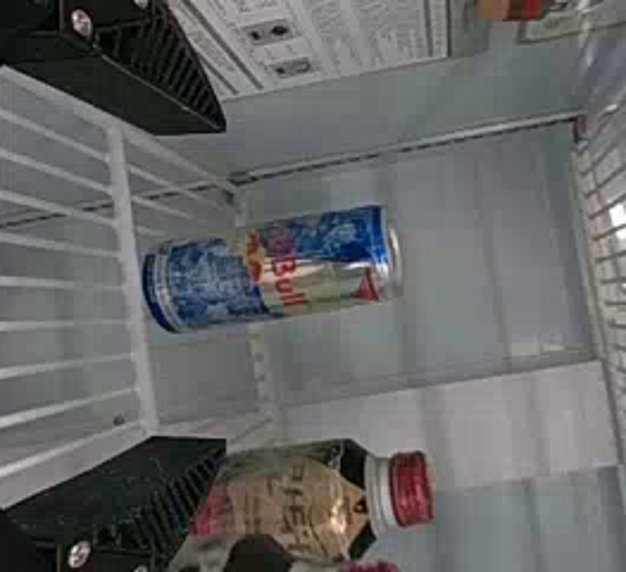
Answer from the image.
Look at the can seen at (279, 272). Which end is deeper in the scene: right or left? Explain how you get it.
Ends: left (145, 297); right (398, 249)
Axis, right to left (right, down, forward): [-0.95, 0.18, 0.27]
Result: The left end.
